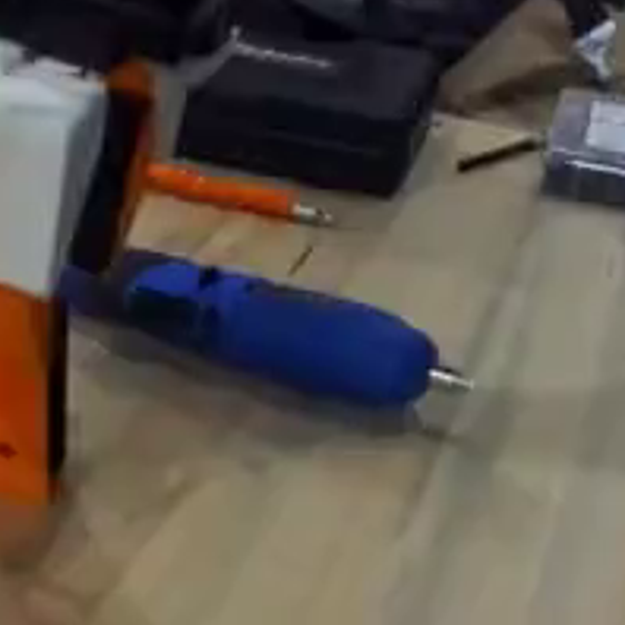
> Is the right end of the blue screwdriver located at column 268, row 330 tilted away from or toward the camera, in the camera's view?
toward
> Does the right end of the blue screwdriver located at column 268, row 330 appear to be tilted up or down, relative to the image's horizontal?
down
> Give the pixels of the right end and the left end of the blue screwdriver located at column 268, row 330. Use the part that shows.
column 466, row 393 and column 71, row 267
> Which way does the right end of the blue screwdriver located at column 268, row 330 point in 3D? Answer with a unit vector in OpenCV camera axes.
(0.90, 0.28, -0.32)
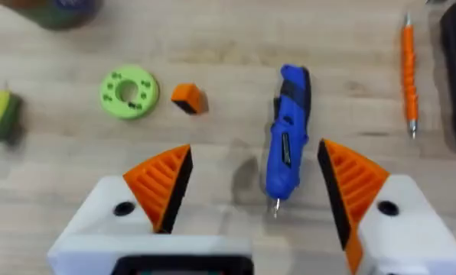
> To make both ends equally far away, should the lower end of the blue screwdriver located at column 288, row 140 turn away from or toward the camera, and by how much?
turn it 13° away from the camera
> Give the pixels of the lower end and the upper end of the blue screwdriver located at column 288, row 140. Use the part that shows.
column 276, row 216 and column 299, row 65
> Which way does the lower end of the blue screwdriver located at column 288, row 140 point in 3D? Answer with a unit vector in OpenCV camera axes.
(-0.19, 0.97, -0.18)
